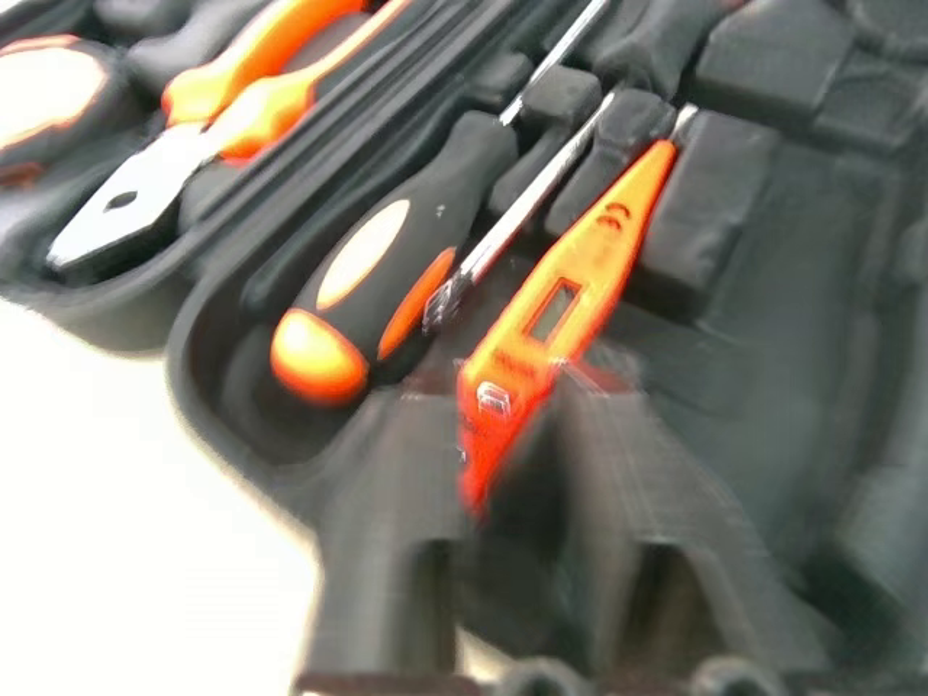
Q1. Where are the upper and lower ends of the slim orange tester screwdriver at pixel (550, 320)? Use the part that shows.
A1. (669, 138) and (439, 489)

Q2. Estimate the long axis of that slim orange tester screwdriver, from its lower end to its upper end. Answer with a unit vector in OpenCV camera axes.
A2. x=0.53, y=-0.73, z=0.42

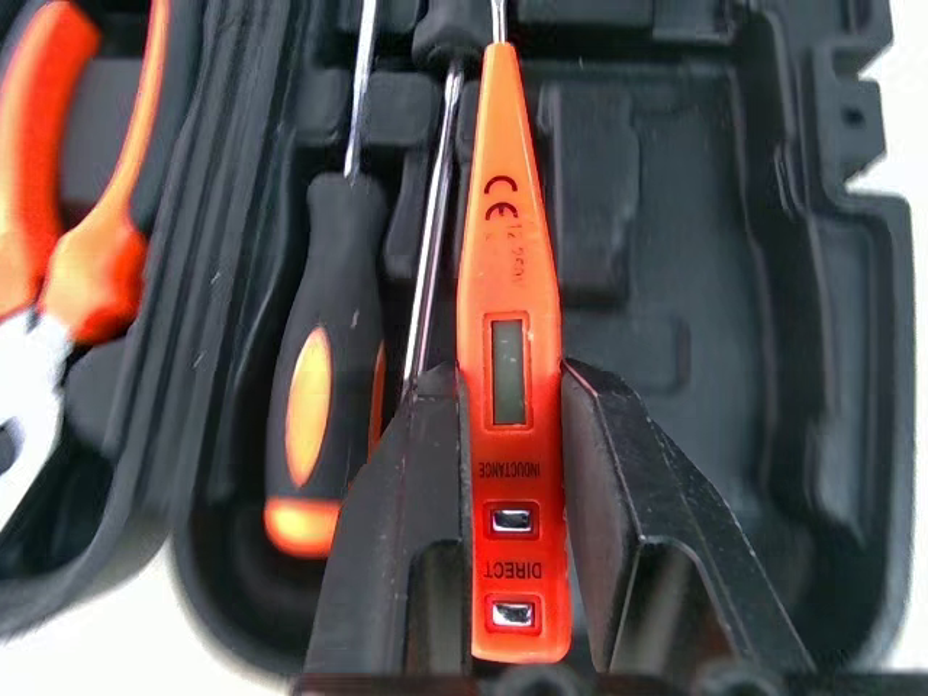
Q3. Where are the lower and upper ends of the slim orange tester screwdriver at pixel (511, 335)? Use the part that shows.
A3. (524, 662) and (497, 0)

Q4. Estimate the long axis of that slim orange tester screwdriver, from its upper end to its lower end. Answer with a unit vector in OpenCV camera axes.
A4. x=0.02, y=0.98, z=-0.20

